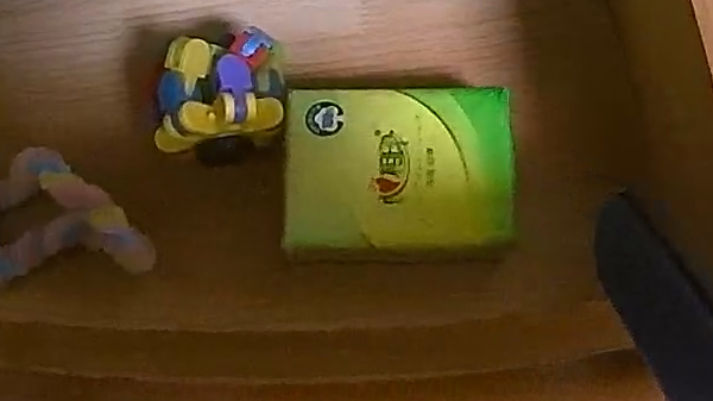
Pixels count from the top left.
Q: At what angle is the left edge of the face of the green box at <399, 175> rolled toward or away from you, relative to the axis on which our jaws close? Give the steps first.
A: Normal (right, down, forward): x=-0.04, y=-0.21, z=-0.98
Line between the fingertips: x=1.00, y=-0.01, z=0.10
Result: away by 8°
